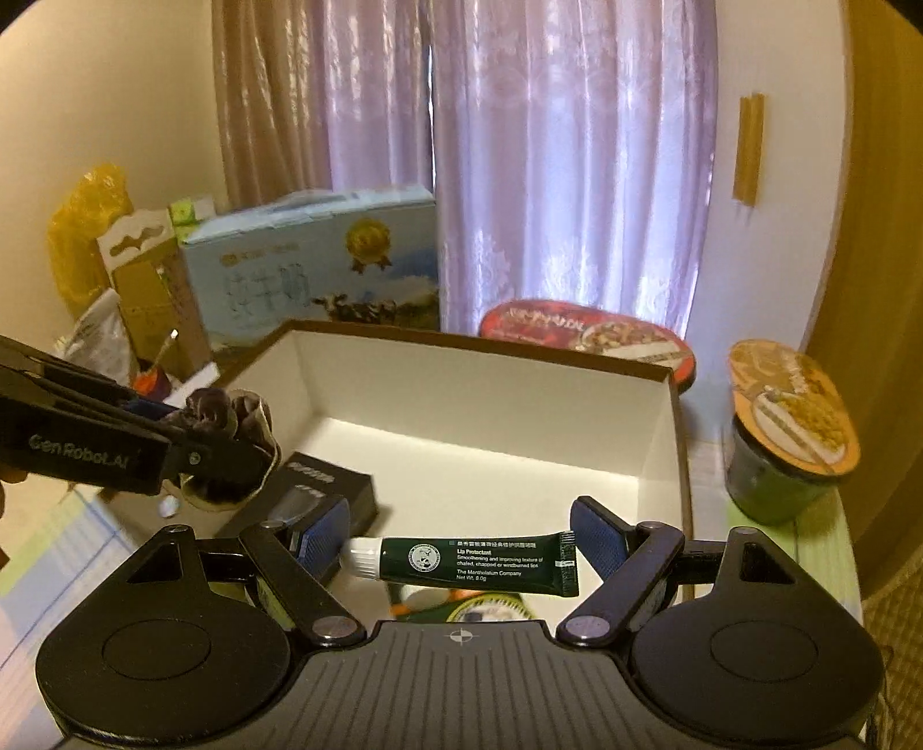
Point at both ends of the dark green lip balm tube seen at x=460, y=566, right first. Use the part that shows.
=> x=578, y=566 and x=342, y=557
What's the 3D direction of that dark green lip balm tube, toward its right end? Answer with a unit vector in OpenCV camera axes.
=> x=1.00, y=0.03, z=-0.03
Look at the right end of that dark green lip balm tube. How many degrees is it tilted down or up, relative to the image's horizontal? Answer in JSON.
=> {"direction": "down", "degrees": 2}
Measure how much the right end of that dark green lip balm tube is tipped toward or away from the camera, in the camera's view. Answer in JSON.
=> {"direction": "toward", "degrees": 1}
